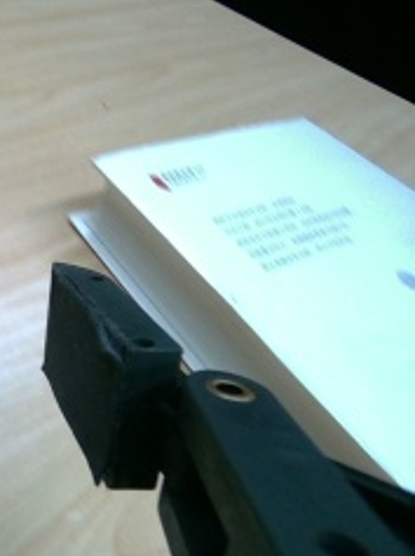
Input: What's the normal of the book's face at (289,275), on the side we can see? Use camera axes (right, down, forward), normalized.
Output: [0.48, -0.63, -0.61]
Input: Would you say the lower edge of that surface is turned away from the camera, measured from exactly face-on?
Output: nope
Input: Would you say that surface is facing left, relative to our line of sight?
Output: nope
